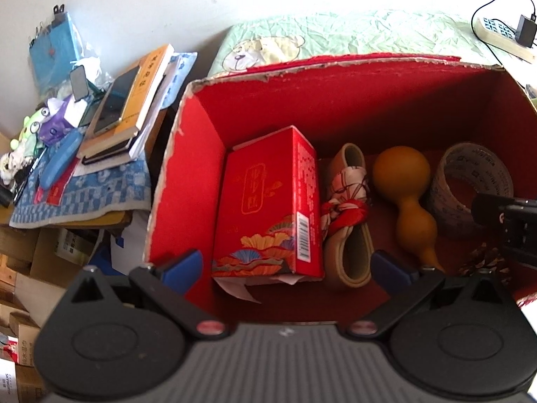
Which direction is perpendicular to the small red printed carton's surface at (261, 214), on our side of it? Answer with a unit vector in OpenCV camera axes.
[-0.56, -0.38, -0.73]
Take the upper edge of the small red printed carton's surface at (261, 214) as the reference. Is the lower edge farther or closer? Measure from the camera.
closer
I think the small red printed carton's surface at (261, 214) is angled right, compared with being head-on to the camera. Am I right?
no
